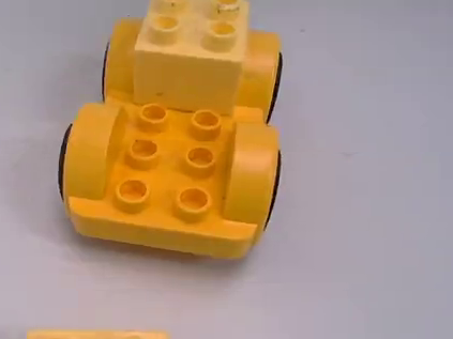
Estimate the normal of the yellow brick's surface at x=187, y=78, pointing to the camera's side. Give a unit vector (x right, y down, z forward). (-0.04, 0.64, -0.77)
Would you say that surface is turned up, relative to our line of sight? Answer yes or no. No
